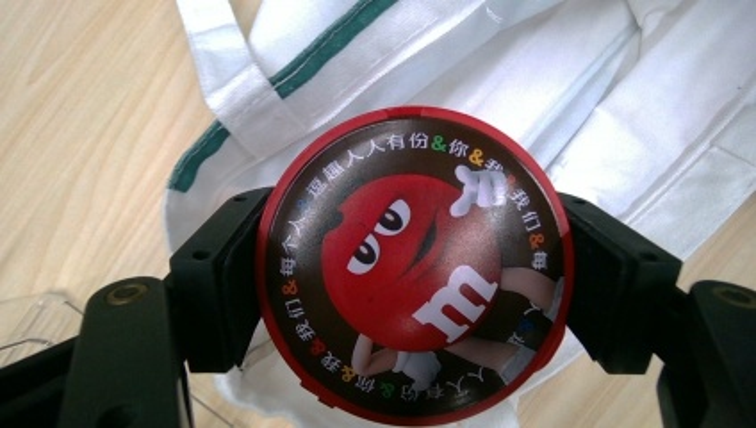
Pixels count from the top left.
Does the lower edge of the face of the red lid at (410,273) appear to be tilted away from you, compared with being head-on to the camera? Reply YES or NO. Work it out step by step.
Normal (right, down, forward): (-0.03, 0.07, -1.00)
Result: YES
